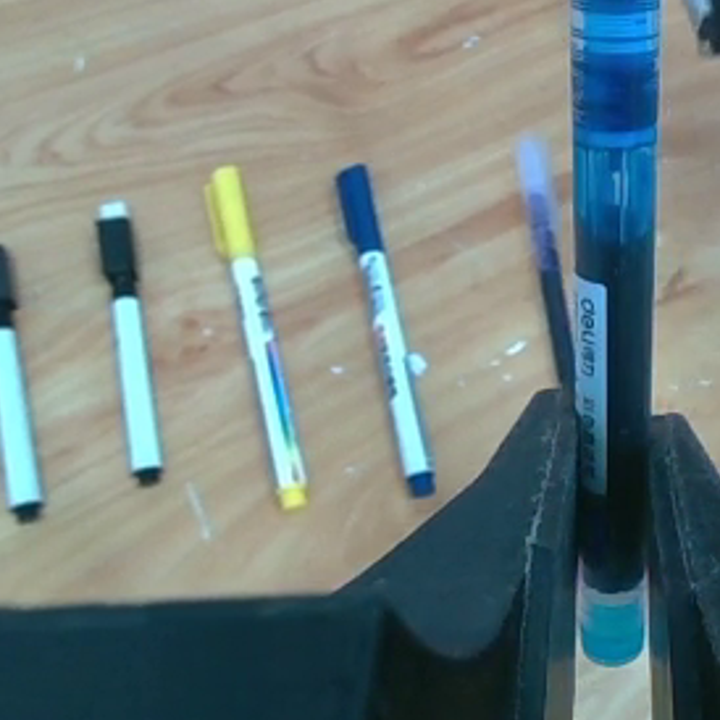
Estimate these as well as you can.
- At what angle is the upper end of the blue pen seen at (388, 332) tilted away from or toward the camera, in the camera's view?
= Away from the camera by 22°.
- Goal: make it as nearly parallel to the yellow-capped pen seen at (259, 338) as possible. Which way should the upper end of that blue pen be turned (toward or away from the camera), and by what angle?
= Turn it away from the camera by 1°.
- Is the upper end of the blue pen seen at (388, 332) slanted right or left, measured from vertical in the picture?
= Left.
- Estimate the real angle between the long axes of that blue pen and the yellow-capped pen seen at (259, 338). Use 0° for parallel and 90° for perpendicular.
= 3°.
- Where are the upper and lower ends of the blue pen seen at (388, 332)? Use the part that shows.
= (351, 168) and (425, 496)
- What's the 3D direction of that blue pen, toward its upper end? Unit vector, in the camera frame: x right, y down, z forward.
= (-0.19, -0.92, 0.35)
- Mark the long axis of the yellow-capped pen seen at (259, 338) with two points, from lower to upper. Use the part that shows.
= (299, 508) and (220, 167)
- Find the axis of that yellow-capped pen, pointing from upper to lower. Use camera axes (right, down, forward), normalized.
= (0.24, 0.90, -0.36)
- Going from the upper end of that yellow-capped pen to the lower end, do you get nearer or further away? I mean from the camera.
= Nearer.
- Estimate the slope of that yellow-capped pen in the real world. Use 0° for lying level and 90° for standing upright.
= 1°.
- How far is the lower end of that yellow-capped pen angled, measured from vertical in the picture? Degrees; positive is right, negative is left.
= 13
